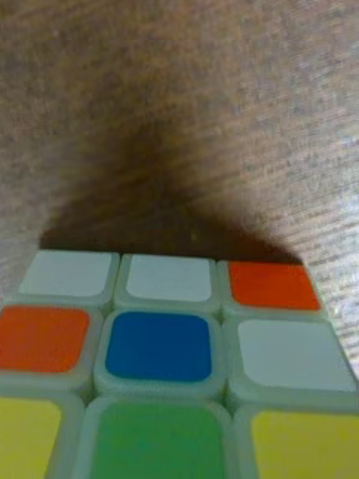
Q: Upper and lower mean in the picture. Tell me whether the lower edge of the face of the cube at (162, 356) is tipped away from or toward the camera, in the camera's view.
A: Toward.
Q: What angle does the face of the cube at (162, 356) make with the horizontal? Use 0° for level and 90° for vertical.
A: 88°.
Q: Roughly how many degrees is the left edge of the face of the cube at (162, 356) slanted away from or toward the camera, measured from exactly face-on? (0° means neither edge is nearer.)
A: Toward by 3°.
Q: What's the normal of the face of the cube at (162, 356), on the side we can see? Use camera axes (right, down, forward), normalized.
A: x=0.05, y=-0.86, z=-0.51
